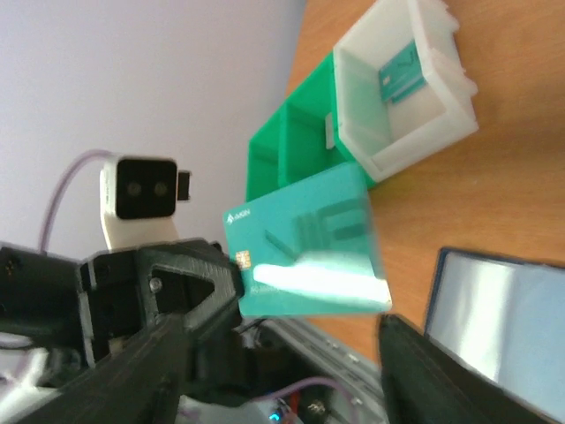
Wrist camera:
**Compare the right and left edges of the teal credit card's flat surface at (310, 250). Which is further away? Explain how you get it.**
Normal (right, down, forward): [-0.70, 0.02, -0.72]
Result: The left edge.

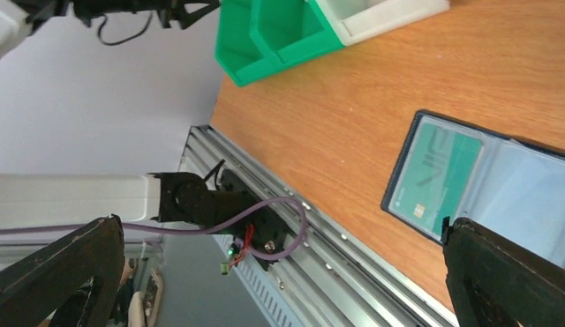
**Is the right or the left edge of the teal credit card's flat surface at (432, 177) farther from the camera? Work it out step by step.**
Normal (right, down, forward): [-0.79, -0.12, -0.60]
Result: The left edge.

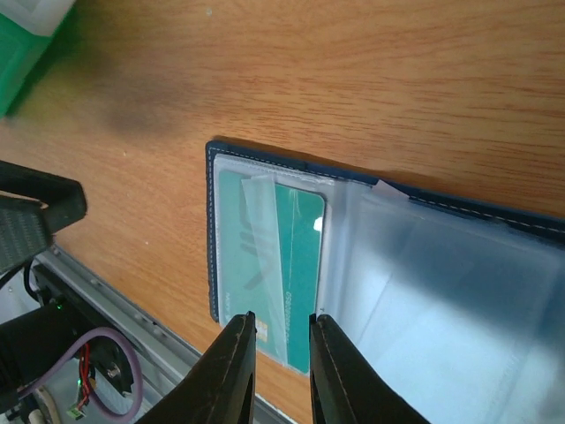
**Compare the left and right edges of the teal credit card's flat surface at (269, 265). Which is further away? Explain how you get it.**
Normal (right, down, forward): [-0.60, 0.28, -0.75]
Result: The left edge.

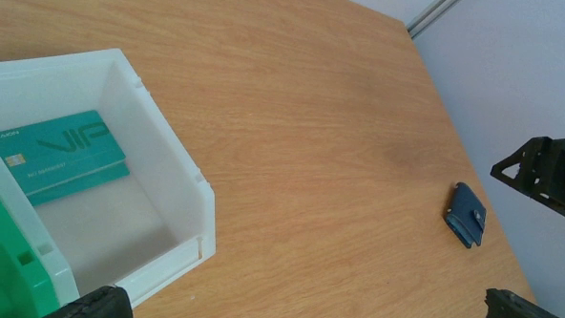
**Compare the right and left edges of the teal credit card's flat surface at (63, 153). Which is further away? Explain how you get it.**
Normal (right, down, forward): [0.57, -0.44, -0.70]
Result: The right edge.

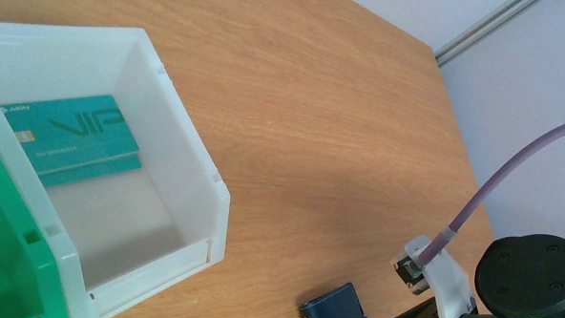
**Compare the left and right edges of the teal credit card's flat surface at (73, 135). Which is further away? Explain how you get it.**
Normal (right, down, forward): [0.61, -0.42, -0.68]
Result: The right edge.

